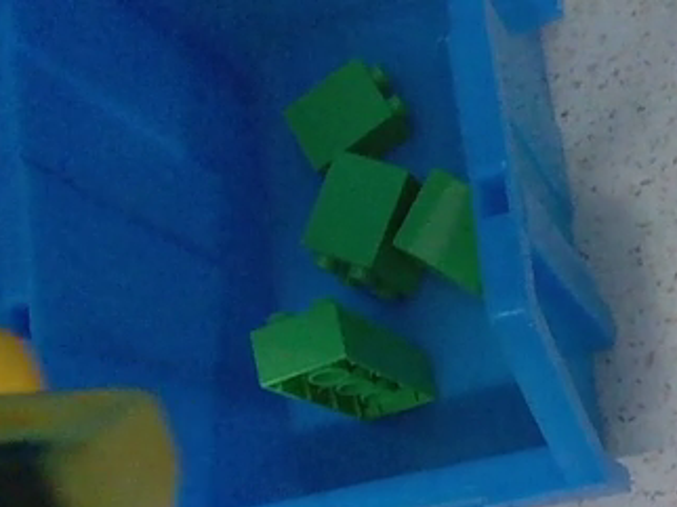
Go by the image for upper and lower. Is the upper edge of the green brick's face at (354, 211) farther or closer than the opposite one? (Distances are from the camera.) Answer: farther
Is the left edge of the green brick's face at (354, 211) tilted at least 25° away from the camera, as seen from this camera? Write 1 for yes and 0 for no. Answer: 1
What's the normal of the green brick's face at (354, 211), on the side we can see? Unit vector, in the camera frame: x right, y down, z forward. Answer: x=-0.53, y=-0.35, z=-0.78
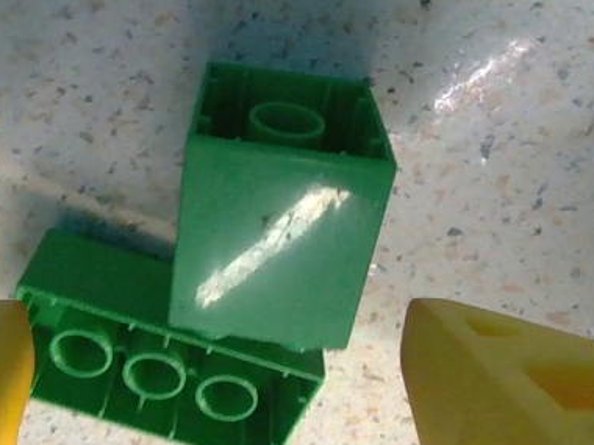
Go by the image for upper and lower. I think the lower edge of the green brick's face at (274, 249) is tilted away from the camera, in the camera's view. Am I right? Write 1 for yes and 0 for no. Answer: 1
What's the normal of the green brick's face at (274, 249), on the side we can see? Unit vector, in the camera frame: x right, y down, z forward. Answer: x=0.05, y=0.57, z=-0.82
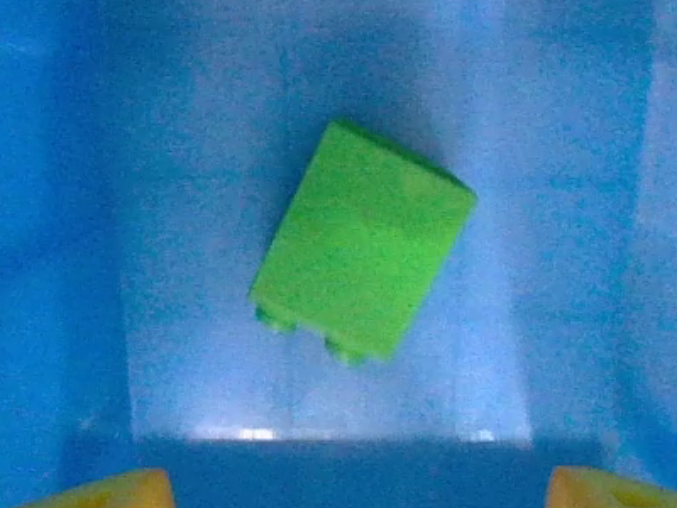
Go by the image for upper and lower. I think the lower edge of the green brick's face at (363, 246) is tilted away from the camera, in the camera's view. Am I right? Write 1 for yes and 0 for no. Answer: 1
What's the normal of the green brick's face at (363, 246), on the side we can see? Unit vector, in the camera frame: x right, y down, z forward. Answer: x=-0.02, y=0.19, z=-0.98
